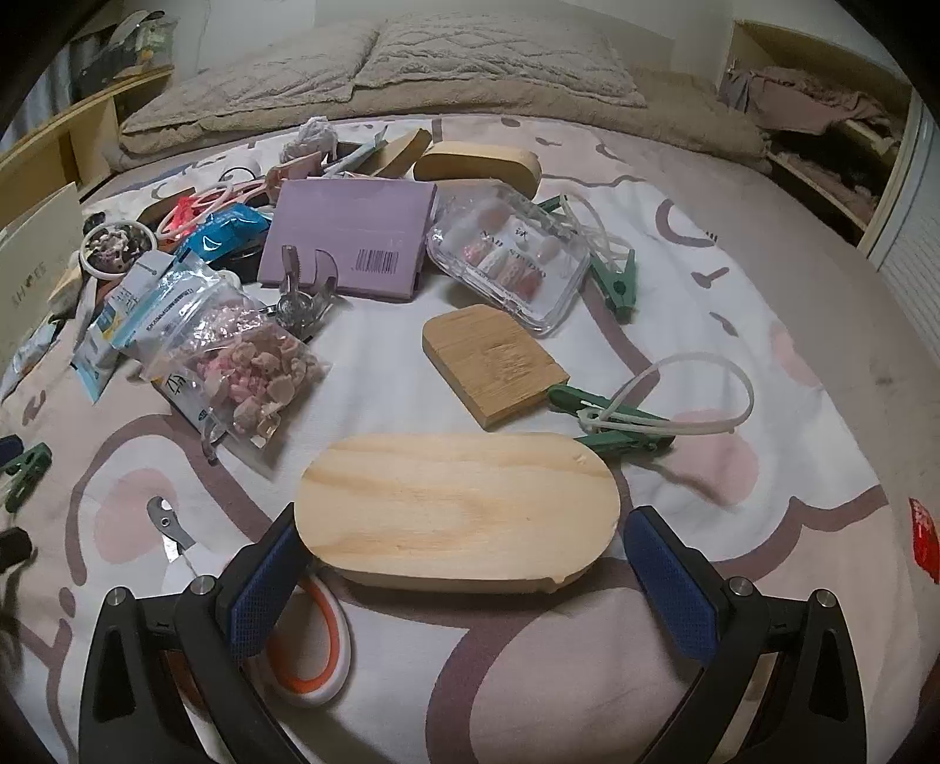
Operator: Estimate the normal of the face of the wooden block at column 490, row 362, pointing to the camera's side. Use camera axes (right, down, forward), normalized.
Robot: x=0.07, y=-0.63, z=-0.77
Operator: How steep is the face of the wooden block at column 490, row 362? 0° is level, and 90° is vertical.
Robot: 4°
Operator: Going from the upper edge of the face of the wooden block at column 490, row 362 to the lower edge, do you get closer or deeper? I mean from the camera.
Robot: Closer
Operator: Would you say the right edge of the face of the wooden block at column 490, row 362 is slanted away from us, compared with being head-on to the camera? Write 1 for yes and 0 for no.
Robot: 1
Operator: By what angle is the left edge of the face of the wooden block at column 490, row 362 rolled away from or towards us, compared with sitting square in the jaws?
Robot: Towards by 4°
